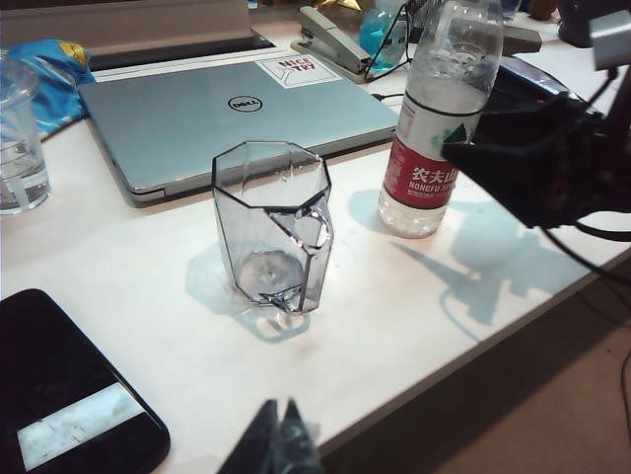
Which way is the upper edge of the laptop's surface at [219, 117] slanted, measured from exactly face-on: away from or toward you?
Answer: Away
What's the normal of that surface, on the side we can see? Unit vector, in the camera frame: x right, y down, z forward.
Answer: (0.09, -0.73, -0.68)
